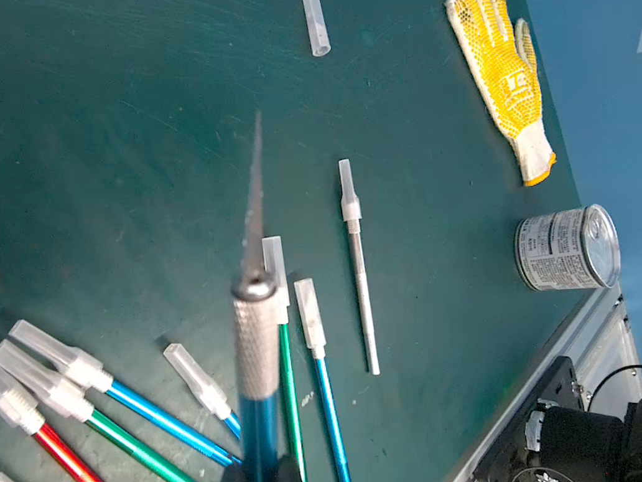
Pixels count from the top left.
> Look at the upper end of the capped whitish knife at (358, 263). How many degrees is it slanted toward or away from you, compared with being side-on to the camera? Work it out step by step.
Ends: upper (343, 159); lower (374, 375)
Axis, lower to upper (right, down, forward): x=-0.15, y=-0.99, z=-0.07
Result: toward me by 8°
